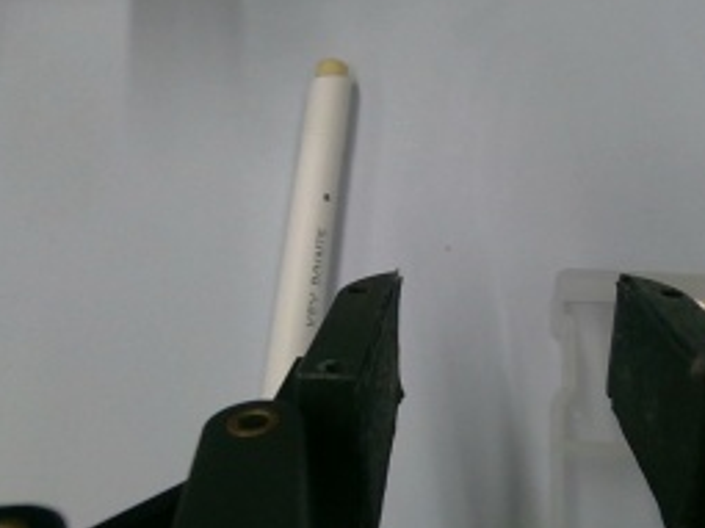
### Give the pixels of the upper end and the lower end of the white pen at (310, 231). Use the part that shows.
(338, 60) and (282, 398)

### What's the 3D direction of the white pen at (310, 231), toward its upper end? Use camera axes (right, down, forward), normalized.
x=0.13, y=-0.93, z=0.35

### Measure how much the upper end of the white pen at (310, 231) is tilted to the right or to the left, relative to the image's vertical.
9 degrees to the right

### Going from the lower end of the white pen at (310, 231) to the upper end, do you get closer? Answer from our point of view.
no

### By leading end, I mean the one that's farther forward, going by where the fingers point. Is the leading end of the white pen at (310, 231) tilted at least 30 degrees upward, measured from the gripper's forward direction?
yes

